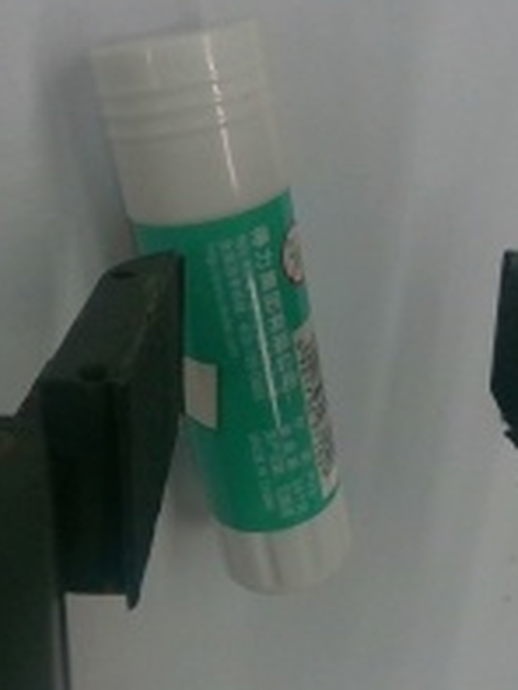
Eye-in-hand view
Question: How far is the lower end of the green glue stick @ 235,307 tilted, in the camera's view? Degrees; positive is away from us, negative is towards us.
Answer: 20

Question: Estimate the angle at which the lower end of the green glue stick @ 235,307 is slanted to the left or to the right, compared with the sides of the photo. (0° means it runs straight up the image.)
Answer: right by 13 deg

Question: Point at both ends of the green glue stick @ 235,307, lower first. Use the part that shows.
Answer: 300,587 and 172,33

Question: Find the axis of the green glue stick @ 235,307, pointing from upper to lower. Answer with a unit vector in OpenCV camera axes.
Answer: x=0.21, y=0.91, z=0.36

